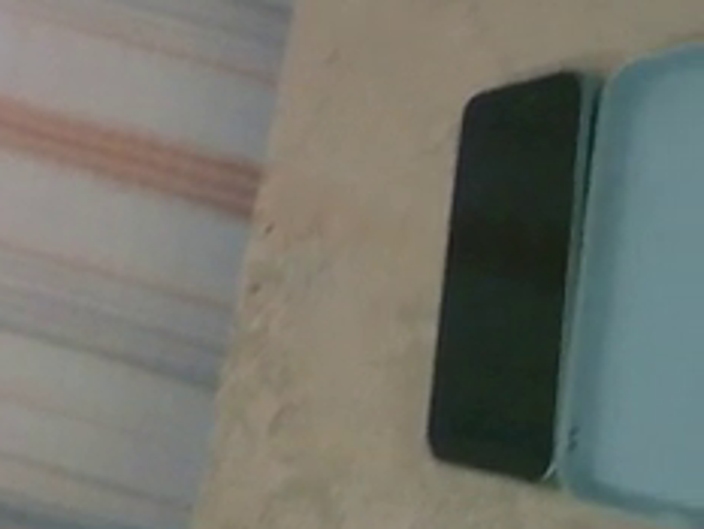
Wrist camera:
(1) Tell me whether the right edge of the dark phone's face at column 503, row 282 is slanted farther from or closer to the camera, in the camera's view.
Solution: closer
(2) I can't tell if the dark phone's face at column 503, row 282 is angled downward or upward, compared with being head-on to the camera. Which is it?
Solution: up
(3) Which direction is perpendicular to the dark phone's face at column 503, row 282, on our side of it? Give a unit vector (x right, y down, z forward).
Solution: [-0.85, -0.21, -0.48]
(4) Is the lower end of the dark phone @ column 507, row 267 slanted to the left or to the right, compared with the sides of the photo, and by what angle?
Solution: 5° left
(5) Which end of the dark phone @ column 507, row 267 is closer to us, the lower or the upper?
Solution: lower
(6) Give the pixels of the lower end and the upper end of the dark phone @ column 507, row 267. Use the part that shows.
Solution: column 488, row 471 and column 525, row 68
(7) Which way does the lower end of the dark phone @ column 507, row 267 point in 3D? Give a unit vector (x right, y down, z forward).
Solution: [-0.15, 0.98, -0.16]
